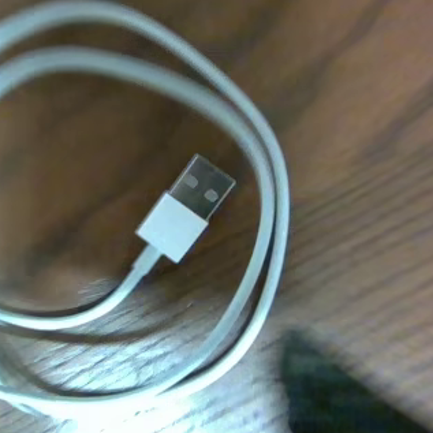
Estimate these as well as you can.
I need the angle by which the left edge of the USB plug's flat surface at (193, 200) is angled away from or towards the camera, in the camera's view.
Towards the camera by 5 degrees.
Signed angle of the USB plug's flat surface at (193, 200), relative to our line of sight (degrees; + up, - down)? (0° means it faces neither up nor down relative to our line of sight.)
-2
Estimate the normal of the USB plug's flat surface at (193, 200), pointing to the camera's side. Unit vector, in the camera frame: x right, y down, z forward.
x=0.14, y=0.06, z=-0.99
